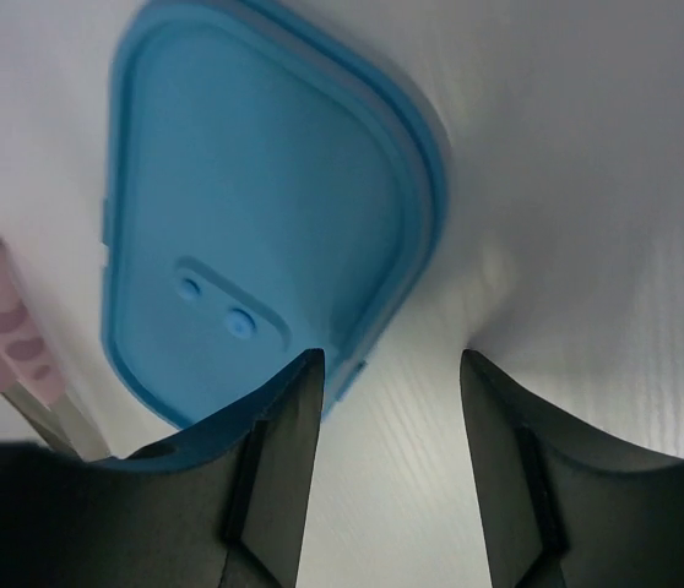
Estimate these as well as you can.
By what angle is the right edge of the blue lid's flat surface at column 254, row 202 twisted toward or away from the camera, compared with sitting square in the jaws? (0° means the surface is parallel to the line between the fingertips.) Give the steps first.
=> Normal (right, down, forward): [-0.46, 0.50, -0.73]
Line between the fingertips: [0.99, -0.01, -0.12]
Result: Toward by 22°.
